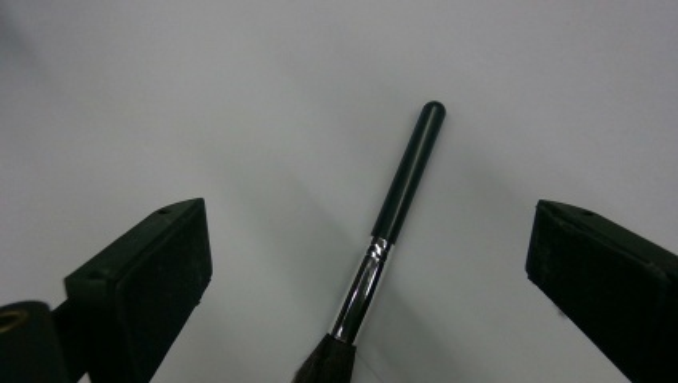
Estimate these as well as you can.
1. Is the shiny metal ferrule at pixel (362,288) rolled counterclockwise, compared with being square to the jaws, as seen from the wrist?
no
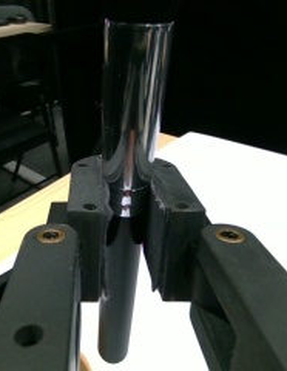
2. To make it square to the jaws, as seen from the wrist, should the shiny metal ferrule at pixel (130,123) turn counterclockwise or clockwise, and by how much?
0 deg
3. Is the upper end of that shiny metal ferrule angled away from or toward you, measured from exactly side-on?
toward me
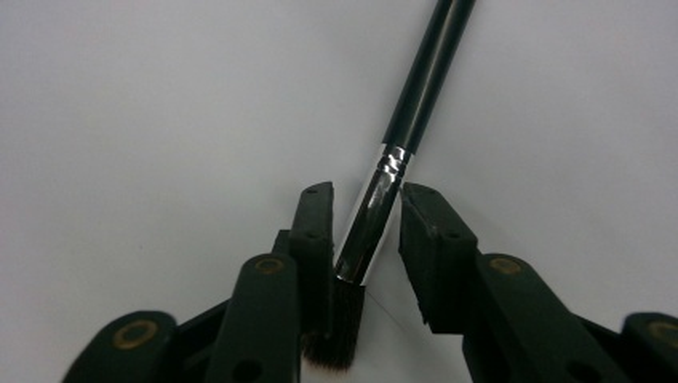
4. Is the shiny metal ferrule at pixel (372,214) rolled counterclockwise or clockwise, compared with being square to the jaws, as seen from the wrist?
clockwise
